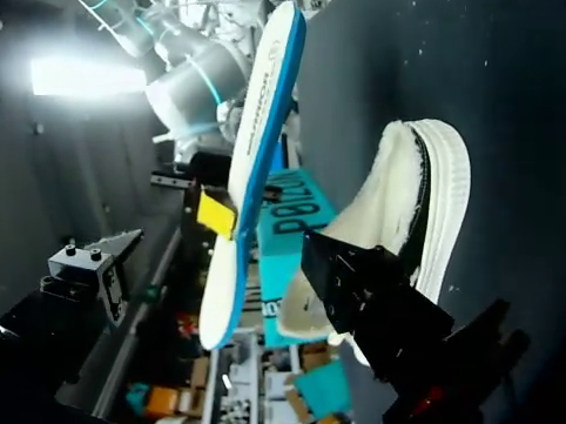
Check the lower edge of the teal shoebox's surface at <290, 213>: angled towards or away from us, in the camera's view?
Towards us.

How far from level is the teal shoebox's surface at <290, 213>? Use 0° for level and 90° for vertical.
89°.

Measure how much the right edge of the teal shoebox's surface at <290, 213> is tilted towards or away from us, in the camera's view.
Towards us by 4°.

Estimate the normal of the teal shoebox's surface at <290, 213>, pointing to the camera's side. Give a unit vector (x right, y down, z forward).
x=-0.05, y=-0.87, z=-0.48

